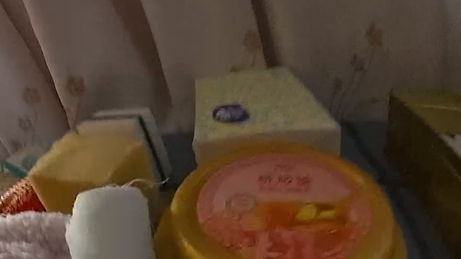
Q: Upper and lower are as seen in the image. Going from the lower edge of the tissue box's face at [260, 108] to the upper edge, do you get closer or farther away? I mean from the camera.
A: Farther away
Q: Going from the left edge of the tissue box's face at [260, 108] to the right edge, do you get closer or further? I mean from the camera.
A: Closer
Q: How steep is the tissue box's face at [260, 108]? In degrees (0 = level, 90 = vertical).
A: 2 degrees
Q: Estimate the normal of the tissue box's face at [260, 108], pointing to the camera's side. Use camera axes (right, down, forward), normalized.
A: [-0.11, -0.89, -0.44]
